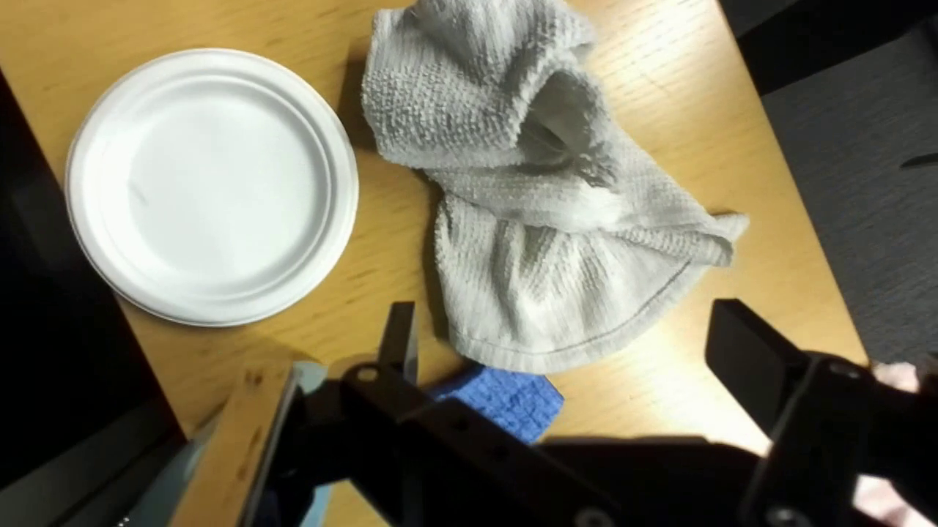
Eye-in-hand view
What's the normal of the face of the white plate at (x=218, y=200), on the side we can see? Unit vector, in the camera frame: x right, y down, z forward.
(0.13, 0.02, -0.99)

